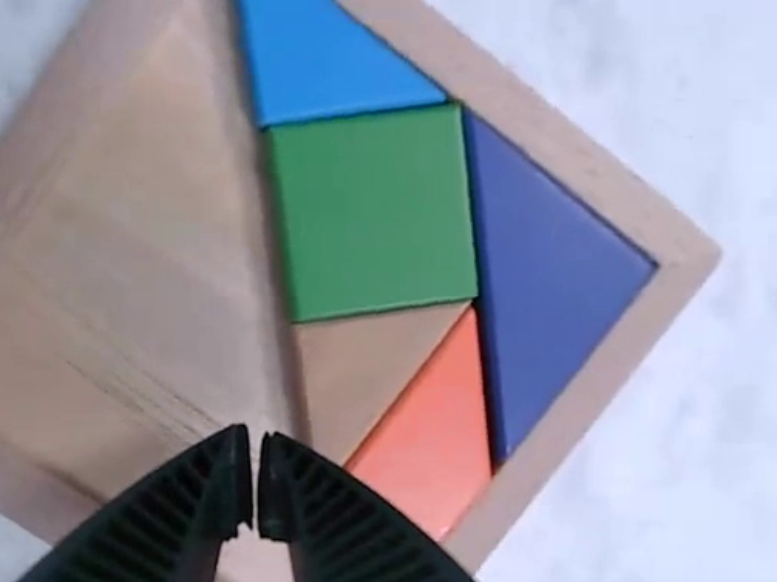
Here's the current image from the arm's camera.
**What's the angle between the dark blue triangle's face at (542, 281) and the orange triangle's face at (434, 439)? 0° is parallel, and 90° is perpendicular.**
1°

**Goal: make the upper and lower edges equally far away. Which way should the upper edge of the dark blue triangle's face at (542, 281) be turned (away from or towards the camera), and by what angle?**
turn it 1° towards the camera

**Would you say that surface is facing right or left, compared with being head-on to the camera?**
right

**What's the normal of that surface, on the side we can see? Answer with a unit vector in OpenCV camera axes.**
[0.20, -0.02, -0.98]

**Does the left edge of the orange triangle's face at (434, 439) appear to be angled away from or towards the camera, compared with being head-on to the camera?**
towards

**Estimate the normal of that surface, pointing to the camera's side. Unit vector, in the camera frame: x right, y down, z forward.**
[0.20, 0.00, -0.98]

